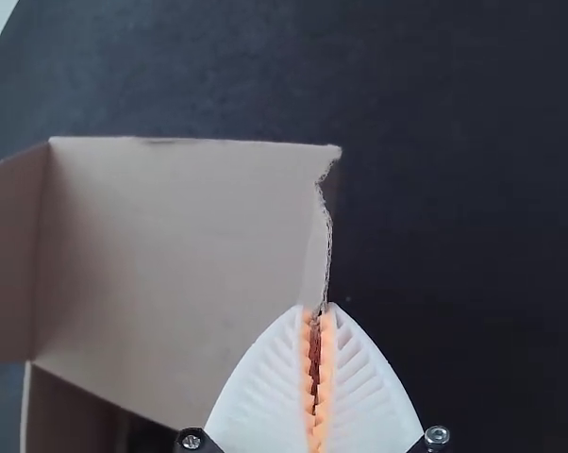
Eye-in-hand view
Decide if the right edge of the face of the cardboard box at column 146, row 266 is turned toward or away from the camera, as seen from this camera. toward
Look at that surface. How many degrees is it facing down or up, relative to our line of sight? up by 2°
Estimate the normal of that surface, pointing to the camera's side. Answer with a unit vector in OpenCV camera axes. x=-0.38, y=-0.09, z=-0.92
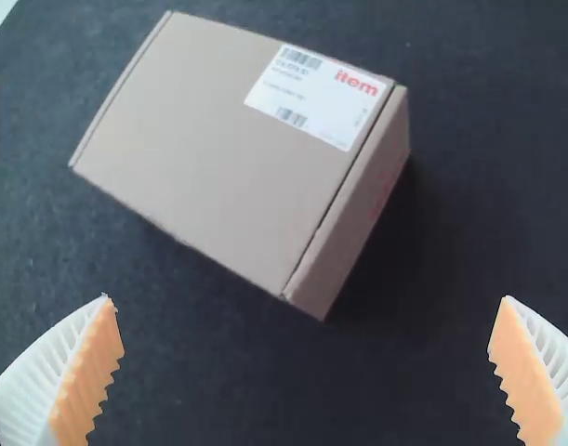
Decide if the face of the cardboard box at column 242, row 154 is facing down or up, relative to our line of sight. up
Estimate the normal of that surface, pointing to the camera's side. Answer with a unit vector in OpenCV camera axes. x=-0.25, y=-0.27, z=-0.93
